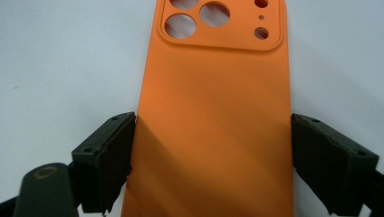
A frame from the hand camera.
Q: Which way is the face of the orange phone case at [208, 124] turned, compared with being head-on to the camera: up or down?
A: up
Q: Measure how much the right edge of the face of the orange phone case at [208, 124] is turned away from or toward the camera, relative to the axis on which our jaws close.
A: 2° toward the camera
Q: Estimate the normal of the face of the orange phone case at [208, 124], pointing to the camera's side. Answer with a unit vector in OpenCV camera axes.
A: [-0.02, -0.24, -0.97]
